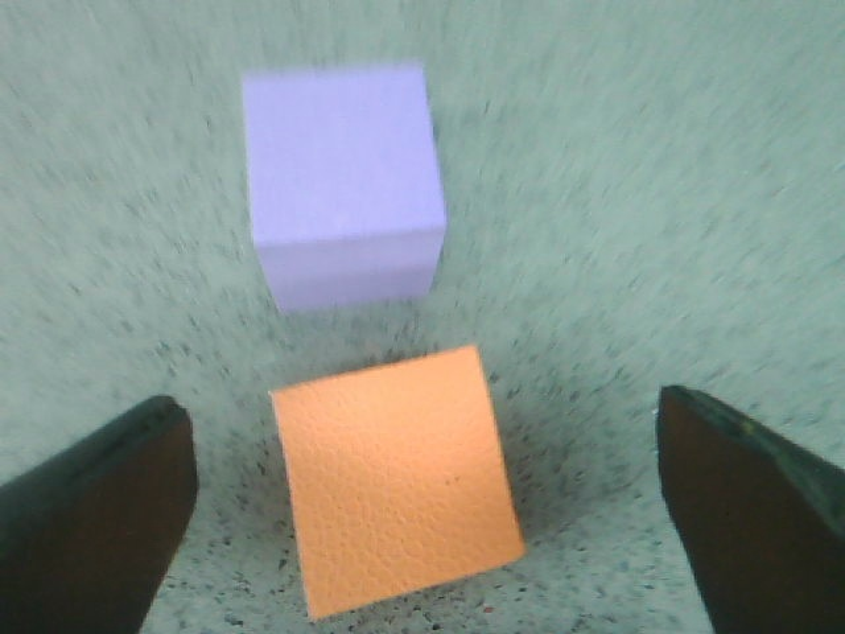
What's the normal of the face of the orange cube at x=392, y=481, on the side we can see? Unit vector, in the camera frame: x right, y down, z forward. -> x=0.05, y=-0.34, z=-0.94
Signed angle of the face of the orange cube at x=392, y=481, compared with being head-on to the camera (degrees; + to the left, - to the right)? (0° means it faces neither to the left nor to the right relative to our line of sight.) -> -1
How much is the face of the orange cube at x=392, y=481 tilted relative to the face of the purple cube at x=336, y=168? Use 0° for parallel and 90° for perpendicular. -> 3°
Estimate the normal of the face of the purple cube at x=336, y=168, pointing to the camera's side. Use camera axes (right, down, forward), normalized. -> x=0.07, y=-0.30, z=-0.95
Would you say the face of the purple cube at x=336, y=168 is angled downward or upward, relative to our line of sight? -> upward
